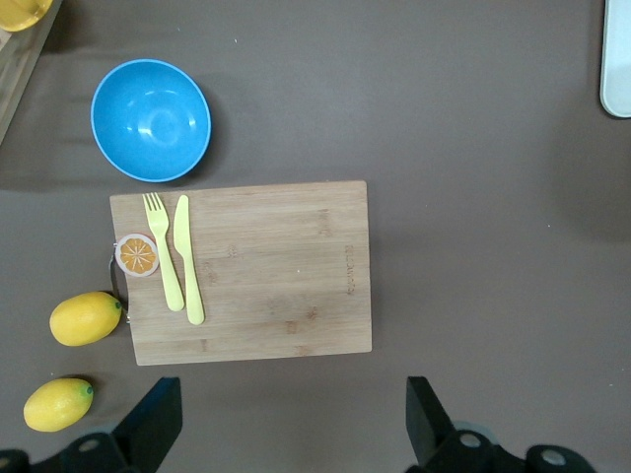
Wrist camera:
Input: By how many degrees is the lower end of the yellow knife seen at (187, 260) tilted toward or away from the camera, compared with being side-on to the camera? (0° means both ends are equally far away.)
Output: 12 degrees away from the camera
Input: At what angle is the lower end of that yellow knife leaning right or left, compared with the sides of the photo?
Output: 9 degrees right
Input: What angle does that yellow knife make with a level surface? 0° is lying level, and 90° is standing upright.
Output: 1 degree
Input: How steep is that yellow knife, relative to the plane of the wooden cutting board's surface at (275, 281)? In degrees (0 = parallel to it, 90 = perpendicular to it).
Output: 0 degrees
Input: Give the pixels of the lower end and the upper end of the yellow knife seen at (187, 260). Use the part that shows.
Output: (198, 324) and (177, 196)
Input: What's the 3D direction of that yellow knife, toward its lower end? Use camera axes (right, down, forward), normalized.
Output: (0.09, 0.98, 0.18)
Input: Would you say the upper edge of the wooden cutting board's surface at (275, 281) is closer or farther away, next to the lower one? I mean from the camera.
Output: Closer
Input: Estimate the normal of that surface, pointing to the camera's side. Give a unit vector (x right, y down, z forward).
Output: (0.02, 0.18, -0.98)
